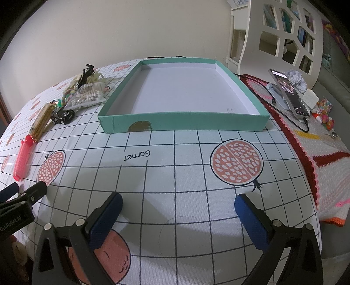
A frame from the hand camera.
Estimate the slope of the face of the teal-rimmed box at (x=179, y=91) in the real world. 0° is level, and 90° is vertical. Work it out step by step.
Normal (right, down, forward): (-0.01, -0.66, -0.75)
Up: (-0.01, -0.68, -0.73)
Result: 1 degree
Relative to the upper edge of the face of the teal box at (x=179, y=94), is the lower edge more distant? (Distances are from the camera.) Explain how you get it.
Normal (right, down, forward): (-0.02, -0.66, -0.75)
Result: nope
